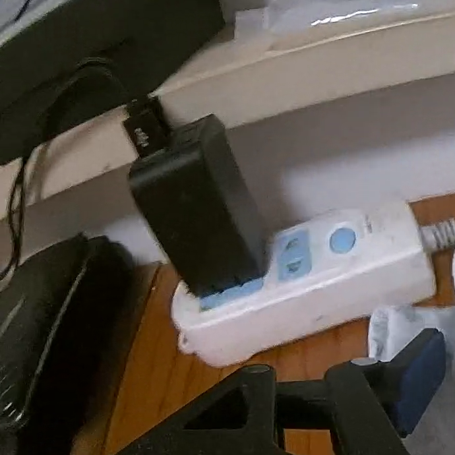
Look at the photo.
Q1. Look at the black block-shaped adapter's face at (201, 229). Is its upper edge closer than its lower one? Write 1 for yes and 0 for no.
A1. 1

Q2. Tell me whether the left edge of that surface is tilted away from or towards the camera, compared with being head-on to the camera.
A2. away from the camera

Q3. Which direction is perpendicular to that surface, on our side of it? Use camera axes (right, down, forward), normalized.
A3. [-0.07, 0.56, -0.83]

